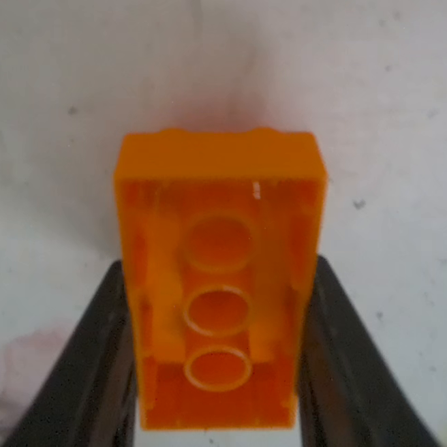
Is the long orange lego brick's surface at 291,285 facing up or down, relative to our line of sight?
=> down
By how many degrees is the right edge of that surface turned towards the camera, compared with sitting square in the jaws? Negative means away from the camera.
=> 1
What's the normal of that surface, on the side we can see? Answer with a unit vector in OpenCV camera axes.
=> (0.00, 0.68, -0.73)
